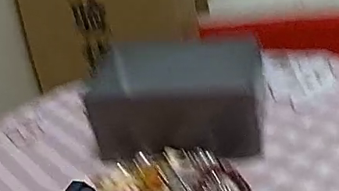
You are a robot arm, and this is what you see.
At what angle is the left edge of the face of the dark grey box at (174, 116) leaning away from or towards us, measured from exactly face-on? 14° away
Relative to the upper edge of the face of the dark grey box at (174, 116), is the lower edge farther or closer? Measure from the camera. farther
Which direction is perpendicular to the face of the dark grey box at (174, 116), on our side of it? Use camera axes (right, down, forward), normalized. (-0.22, 0.49, -0.84)
